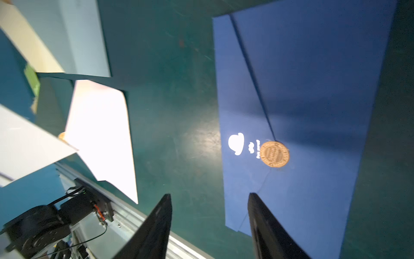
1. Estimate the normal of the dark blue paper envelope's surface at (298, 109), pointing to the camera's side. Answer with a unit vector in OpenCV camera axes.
[-0.48, 0.33, -0.81]
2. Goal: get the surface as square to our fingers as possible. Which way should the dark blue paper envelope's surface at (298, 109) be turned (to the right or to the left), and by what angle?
turn it 29 deg to the right
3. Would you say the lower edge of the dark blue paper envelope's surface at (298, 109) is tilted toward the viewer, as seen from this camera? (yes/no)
no
